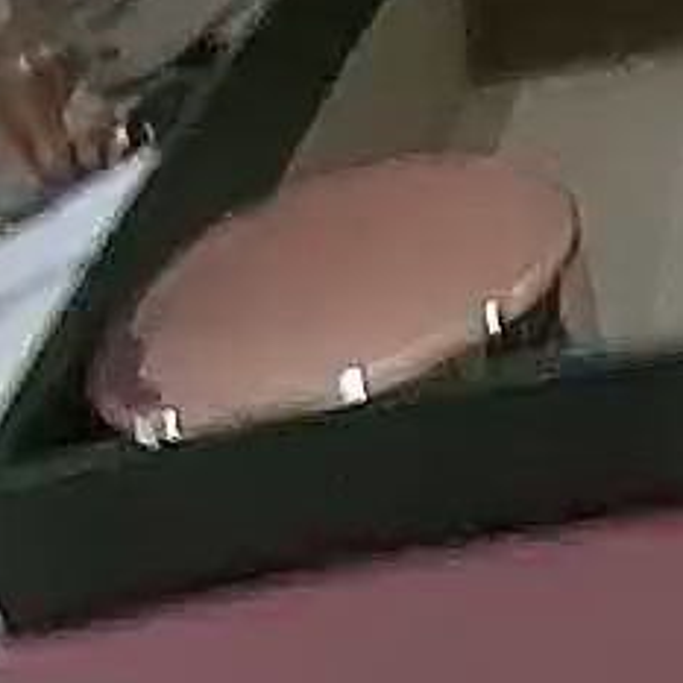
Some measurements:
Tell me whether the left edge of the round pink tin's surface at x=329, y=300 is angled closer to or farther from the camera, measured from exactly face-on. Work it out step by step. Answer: Normal (right, down, forward): (-0.30, -0.83, -0.47)
Result: farther from the camera
